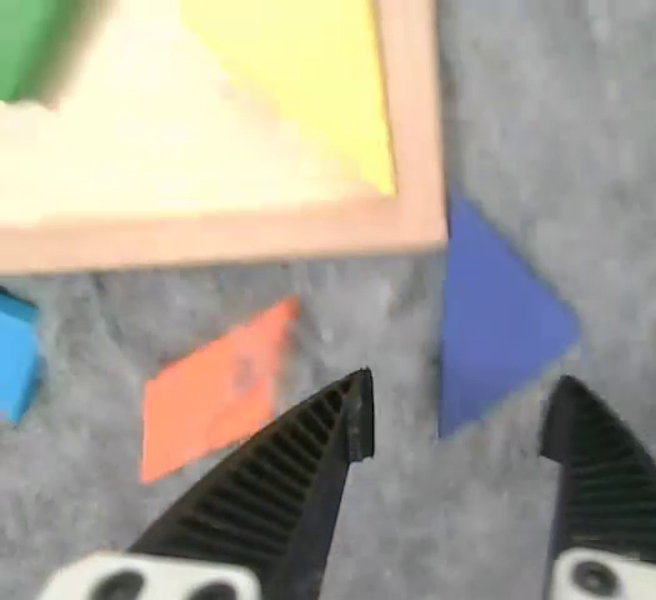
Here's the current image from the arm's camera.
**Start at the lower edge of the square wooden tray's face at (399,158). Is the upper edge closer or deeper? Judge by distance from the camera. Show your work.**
Normal (right, down, forward): x=-0.20, y=0.50, z=-0.84
Result: closer

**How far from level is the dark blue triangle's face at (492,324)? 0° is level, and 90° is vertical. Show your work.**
Normal (right, down, forward): x=-0.13, y=0.43, z=-0.89
Up: x=-0.15, y=0.45, z=-0.88
Result: 1 degree

